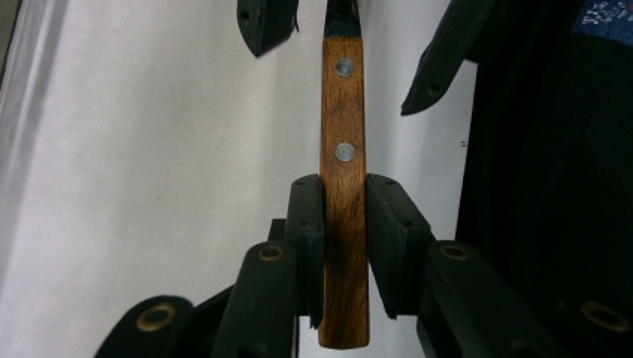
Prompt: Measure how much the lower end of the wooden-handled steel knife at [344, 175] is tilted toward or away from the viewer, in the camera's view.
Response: 4° toward

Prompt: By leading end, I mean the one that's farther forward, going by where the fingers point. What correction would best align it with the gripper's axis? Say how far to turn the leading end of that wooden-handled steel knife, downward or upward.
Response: turn it 70° down

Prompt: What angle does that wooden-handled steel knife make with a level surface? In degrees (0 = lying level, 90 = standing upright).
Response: 3°

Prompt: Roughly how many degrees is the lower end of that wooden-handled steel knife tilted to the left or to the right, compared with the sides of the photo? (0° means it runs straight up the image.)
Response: 1° right

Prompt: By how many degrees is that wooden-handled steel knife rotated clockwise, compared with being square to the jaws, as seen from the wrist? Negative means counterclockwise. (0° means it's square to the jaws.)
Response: -1

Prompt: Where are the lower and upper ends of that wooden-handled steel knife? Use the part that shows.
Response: [346, 348] and [341, 0]

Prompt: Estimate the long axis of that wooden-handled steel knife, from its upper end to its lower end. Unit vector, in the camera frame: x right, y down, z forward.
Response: x=0.01, y=1.00, z=-0.05

